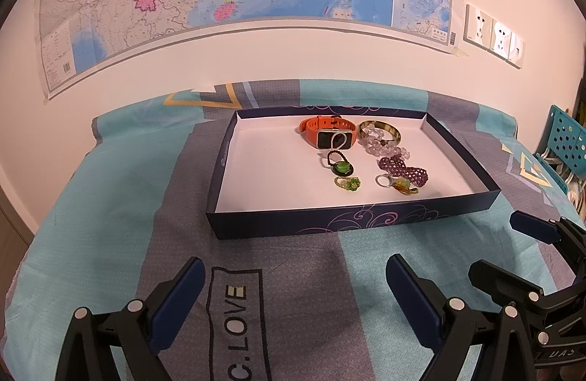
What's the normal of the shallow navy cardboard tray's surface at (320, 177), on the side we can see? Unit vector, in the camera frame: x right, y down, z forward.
[0.00, -0.71, -0.70]
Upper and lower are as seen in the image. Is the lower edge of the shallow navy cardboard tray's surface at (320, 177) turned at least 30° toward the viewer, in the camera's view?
yes
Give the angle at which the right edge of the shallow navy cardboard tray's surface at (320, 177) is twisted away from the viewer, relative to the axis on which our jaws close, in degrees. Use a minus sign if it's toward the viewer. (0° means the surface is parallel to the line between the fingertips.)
0
